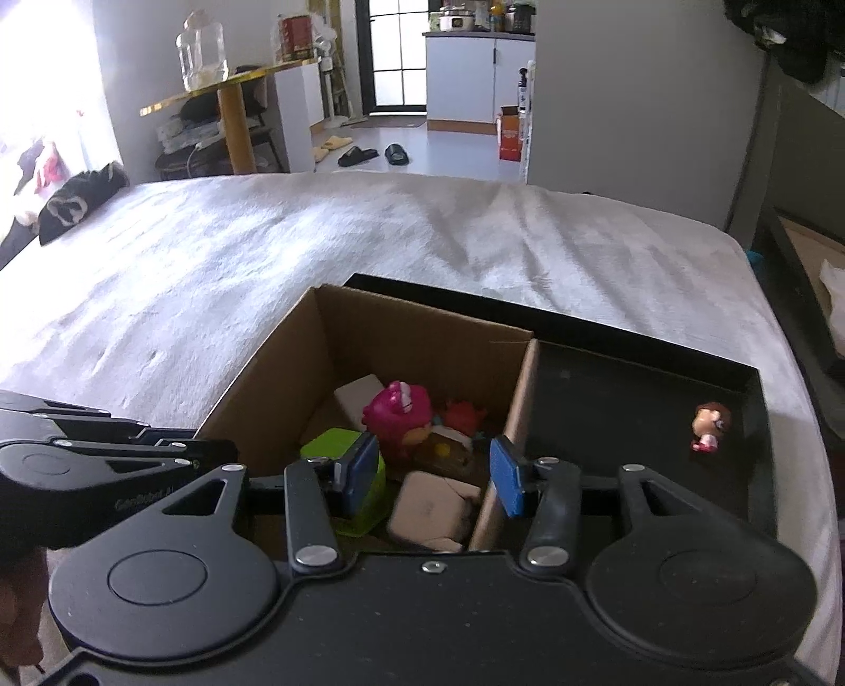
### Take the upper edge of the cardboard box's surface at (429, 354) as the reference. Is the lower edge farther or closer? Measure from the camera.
farther

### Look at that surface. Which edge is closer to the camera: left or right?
the right edge

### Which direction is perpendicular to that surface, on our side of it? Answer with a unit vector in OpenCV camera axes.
x=-0.35, y=0.61, z=-0.70

